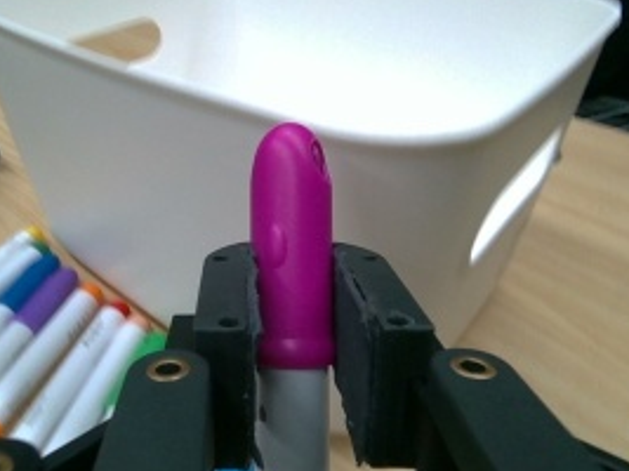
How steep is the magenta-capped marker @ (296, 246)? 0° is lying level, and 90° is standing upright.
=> 32 degrees
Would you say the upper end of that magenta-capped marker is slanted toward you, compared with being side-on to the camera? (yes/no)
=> no
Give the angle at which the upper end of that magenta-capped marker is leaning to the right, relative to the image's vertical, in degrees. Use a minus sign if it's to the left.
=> -5
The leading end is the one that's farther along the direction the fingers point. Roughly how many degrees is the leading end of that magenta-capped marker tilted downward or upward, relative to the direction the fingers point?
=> 54 degrees upward
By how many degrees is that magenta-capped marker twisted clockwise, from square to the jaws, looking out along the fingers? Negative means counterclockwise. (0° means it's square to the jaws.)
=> -3
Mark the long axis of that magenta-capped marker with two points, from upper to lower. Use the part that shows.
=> (286, 123) and (305, 369)
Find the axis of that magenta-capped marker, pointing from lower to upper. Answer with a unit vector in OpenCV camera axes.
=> (-0.09, -0.94, 0.33)
